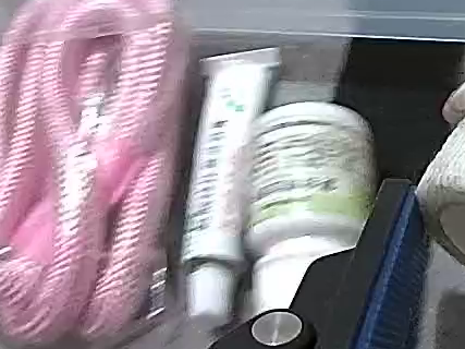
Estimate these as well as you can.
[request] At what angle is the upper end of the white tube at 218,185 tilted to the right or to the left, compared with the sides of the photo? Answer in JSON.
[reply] {"direction": "right", "degrees": 8}
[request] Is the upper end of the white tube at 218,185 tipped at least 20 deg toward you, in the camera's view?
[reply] no
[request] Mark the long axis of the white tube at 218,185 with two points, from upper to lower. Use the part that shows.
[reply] 242,42 and 203,329
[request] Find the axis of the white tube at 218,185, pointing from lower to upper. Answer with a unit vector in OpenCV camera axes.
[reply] (0.13, -0.83, 0.54)
